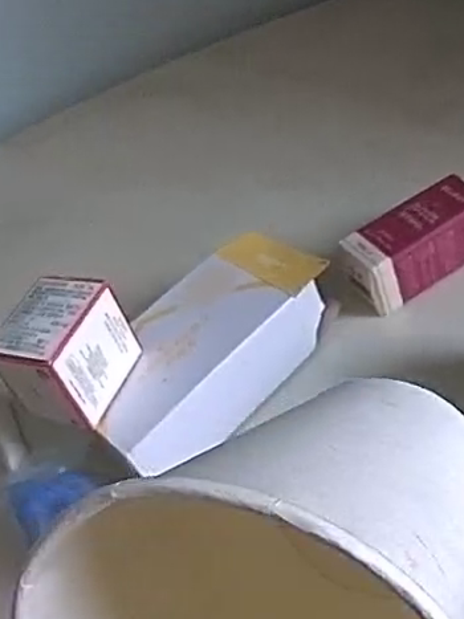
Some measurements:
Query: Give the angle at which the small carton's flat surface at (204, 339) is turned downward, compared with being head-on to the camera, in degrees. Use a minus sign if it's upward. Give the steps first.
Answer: Normal (right, down, forward): [-0.33, -0.69, -0.64]
Result: -45
